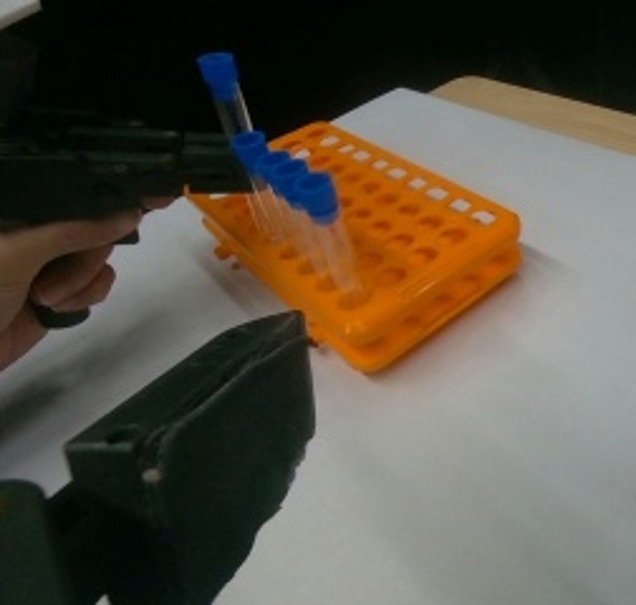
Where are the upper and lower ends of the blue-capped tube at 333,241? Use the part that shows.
310,172 and 355,306
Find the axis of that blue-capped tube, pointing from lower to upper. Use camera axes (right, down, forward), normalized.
(-0.25, -0.64, -0.73)
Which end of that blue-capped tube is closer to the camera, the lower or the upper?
upper
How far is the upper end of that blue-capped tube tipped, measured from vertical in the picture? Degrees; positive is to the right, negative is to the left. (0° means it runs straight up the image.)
-19
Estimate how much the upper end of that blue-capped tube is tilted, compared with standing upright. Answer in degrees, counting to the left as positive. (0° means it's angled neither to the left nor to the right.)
-4
